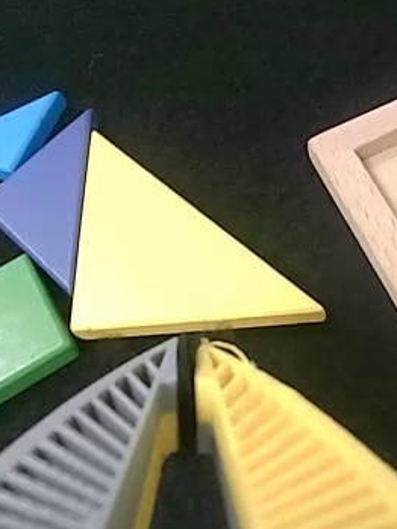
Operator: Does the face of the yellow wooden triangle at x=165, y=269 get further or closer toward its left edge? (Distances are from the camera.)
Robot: further
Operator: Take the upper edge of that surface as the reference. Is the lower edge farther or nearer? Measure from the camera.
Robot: nearer
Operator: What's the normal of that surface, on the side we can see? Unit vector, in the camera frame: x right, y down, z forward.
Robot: (-0.23, -0.42, -0.88)
